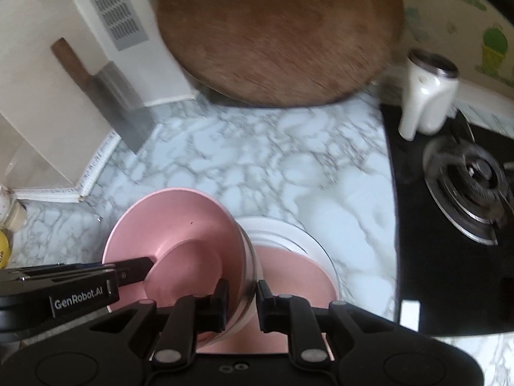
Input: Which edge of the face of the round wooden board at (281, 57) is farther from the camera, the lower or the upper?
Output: Lower
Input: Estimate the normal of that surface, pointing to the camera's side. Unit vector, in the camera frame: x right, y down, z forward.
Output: x=-0.09, y=0.85, z=-0.52
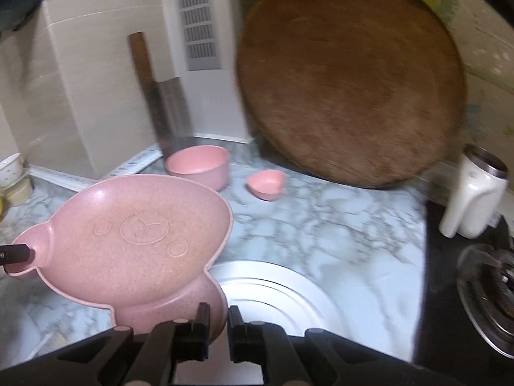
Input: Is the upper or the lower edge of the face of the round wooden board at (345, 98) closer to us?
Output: Upper
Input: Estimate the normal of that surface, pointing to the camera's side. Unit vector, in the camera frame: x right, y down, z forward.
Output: x=-0.36, y=0.57, z=-0.74
